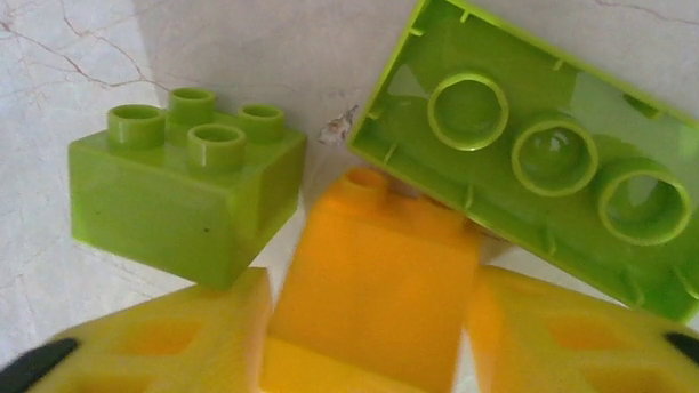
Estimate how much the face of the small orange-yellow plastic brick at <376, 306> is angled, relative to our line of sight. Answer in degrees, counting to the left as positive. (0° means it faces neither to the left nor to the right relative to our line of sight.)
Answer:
3
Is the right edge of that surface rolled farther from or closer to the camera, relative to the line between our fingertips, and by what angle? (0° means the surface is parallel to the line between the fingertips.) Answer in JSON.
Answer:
{"direction": "closer", "degrees": 4}
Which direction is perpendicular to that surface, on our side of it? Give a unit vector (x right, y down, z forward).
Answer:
x=-0.11, y=-0.29, z=-0.95
